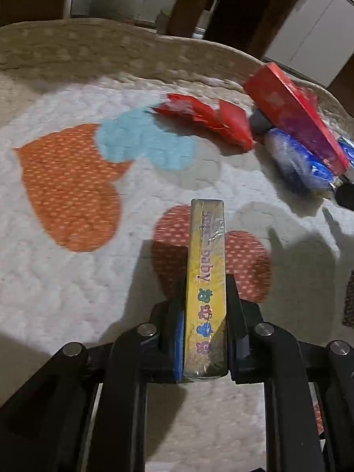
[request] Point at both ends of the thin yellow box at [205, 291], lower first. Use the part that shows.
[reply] [202, 382] and [207, 199]
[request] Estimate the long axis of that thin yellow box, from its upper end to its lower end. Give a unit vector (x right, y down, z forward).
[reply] (-0.09, 0.82, -0.57)
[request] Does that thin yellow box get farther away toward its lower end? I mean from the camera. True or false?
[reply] False
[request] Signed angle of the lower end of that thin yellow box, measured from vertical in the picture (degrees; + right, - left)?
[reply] -1
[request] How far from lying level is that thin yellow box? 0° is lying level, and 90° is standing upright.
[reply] 11 degrees
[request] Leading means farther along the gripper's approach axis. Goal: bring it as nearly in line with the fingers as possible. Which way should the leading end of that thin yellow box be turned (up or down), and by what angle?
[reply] Turn it 36 degrees down
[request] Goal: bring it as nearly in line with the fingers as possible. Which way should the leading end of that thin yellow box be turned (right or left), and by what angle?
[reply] Turn it 2 degrees left
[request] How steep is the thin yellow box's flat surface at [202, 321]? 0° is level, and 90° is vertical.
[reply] 20 degrees
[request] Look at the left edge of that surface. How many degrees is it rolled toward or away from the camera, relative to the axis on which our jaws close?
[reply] 2 degrees toward the camera
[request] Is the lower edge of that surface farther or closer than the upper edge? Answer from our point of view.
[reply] Closer
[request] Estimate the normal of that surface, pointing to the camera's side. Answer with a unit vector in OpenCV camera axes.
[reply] (-0.04, -0.59, -0.81)
